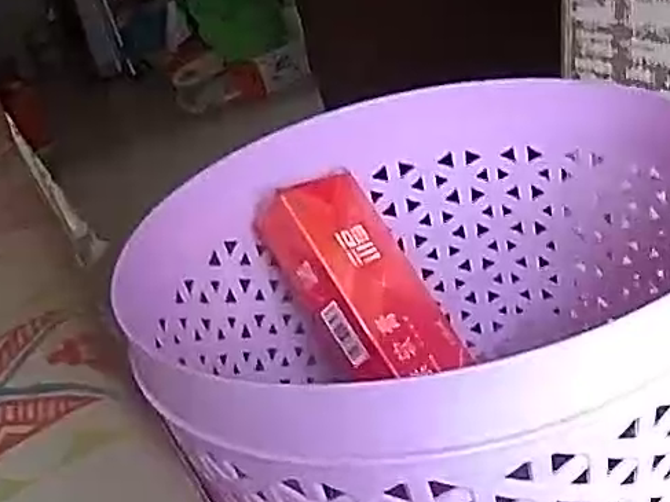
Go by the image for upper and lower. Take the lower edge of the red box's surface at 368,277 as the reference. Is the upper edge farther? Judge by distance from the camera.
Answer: yes
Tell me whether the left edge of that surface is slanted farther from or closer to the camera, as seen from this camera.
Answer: closer
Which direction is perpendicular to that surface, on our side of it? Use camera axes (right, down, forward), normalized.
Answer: [0.44, -0.49, -0.75]
